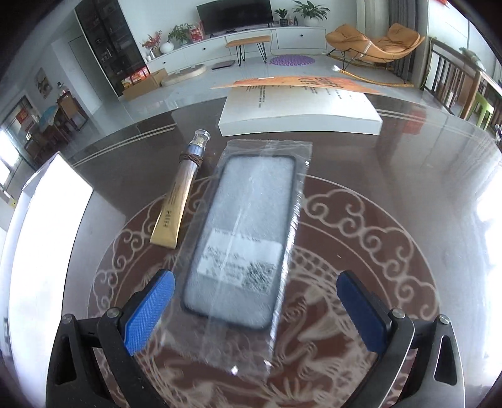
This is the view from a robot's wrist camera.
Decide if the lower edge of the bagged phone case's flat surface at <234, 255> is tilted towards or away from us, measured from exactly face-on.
towards
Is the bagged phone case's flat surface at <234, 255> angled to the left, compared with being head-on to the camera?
yes
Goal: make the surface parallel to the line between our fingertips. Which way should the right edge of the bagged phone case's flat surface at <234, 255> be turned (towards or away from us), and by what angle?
turn it 10 degrees away from us
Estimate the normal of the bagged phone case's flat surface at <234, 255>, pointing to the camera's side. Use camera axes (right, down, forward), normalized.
x=-0.18, y=-0.53, z=-0.83
